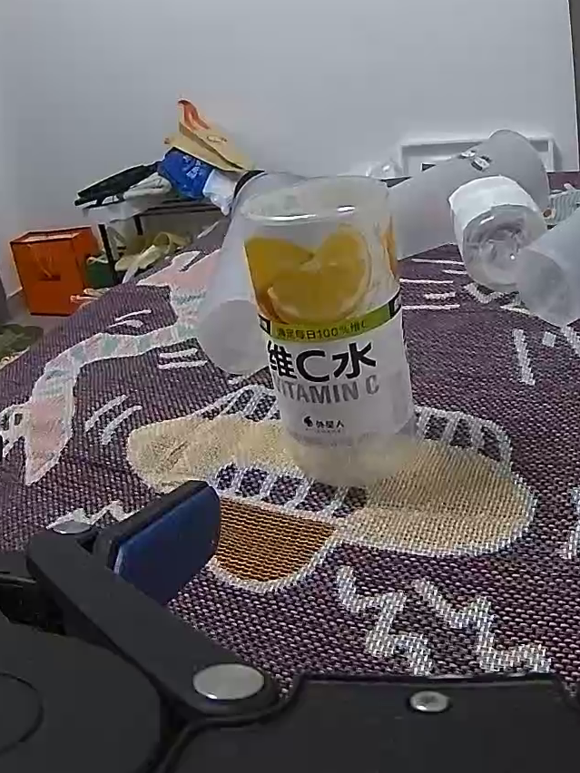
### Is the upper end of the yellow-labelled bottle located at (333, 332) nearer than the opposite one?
Yes.

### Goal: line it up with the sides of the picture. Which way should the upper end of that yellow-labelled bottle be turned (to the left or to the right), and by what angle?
Turn it 10 deg right.

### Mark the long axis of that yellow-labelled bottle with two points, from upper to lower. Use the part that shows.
(309, 179) and (361, 485)

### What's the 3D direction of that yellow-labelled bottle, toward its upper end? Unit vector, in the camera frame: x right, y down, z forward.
[-0.19, -0.85, -0.49]

